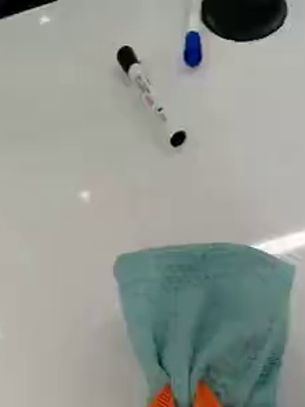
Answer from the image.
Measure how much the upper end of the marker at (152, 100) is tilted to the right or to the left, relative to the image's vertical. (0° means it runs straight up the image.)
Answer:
to the left by 31 degrees
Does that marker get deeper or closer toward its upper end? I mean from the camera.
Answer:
deeper
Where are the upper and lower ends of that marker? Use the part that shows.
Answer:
(121, 48) and (179, 146)
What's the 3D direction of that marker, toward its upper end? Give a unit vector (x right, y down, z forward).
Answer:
[-0.40, -0.71, 0.58]
